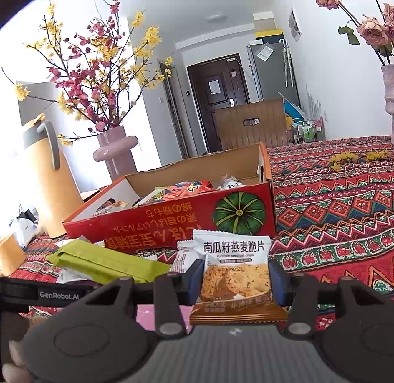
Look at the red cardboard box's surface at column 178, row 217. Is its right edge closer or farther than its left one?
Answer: Closer.
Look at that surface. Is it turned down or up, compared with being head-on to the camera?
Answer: Down.
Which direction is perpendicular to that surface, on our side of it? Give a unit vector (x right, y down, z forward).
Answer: (-0.21, 0.43, -0.88)
